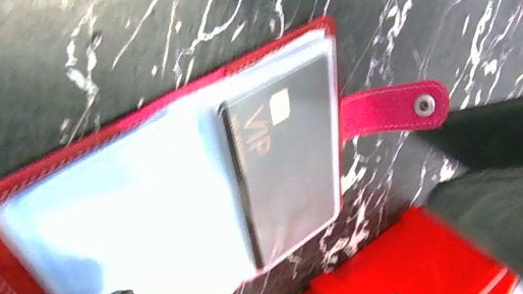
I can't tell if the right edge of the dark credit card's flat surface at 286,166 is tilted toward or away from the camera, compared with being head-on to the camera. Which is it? away
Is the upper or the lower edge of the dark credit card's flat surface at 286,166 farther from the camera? lower
